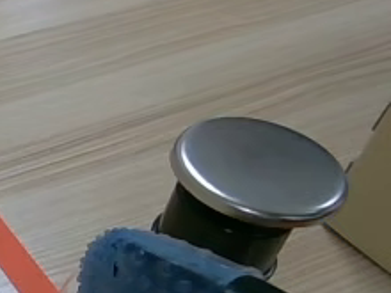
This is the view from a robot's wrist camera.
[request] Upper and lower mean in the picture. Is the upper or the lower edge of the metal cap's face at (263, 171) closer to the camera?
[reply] The lower edge.
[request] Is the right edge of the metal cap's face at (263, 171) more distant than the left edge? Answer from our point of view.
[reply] Yes.
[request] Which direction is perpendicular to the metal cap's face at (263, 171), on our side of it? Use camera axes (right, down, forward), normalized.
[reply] (0.28, -0.75, -0.60)
